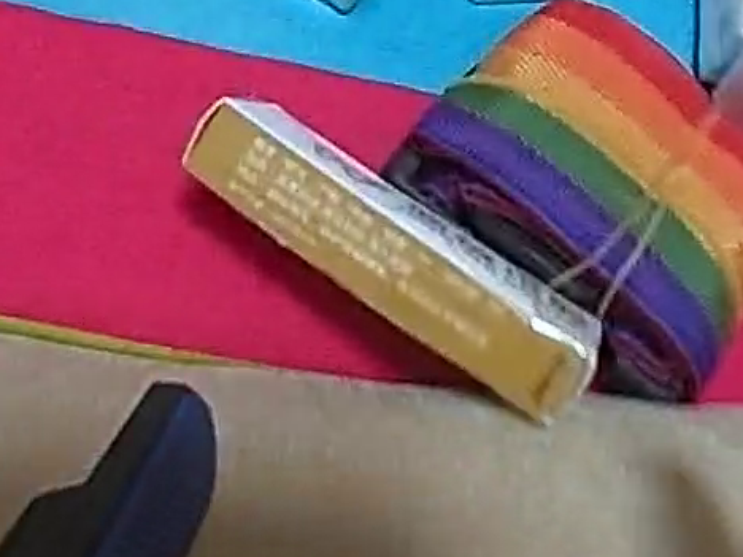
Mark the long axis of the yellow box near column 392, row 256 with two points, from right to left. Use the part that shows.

column 583, row 393 and column 204, row 113

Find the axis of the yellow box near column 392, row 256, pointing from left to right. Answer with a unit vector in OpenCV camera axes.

[0.80, 0.59, -0.13]

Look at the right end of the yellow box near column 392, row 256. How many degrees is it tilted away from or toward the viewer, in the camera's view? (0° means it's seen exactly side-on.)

toward by 8°

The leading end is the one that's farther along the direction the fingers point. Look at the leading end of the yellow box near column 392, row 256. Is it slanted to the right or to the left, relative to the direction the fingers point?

left

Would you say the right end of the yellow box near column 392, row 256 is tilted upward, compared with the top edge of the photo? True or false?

false

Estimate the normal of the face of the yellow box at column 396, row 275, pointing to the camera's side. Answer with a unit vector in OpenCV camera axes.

[-0.26, 0.14, -0.95]

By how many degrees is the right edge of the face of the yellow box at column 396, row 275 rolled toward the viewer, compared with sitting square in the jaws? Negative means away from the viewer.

8

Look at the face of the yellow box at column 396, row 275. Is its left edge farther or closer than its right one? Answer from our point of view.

farther

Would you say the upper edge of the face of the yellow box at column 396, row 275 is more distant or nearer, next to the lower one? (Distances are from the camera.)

nearer

